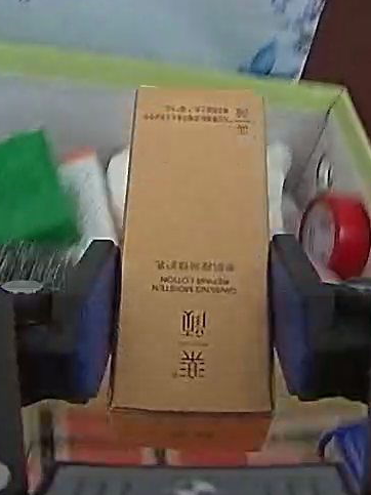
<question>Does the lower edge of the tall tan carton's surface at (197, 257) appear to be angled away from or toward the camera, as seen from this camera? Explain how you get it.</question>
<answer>Normal (right, down, forward): [0.00, -0.45, -0.89]
Result: toward the camera</answer>
